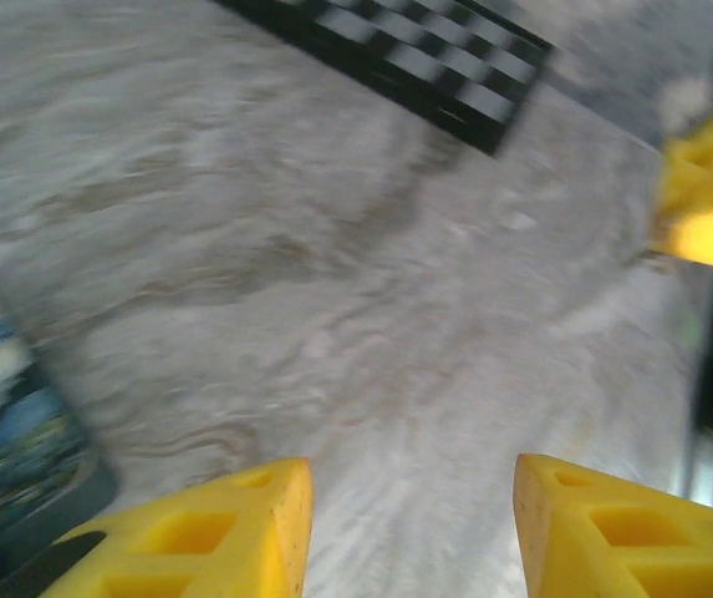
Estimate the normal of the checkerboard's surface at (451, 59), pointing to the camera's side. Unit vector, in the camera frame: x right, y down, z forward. x=0.18, y=-0.46, z=-0.87
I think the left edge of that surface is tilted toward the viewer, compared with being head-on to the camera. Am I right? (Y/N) Y
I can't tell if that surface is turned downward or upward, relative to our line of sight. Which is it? Upward
